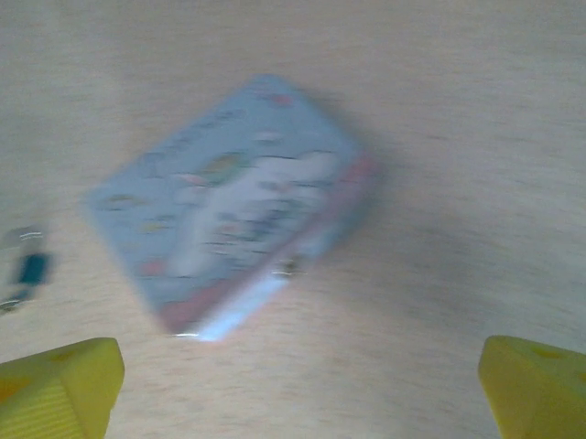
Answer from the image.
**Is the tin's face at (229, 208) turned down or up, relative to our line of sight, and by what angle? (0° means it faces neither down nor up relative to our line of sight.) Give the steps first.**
Normal (right, down, forward): [-0.05, -0.39, -0.92]
Result: up by 25°

